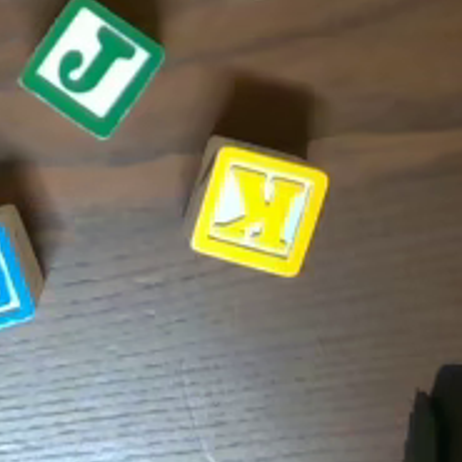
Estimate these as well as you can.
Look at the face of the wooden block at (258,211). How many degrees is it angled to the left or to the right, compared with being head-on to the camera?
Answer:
right by 8°
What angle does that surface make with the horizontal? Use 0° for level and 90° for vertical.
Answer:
1°
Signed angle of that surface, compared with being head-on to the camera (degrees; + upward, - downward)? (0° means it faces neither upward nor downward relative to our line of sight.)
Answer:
-10
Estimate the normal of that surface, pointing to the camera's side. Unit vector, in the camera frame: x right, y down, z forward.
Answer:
(0.11, 0.19, -0.97)
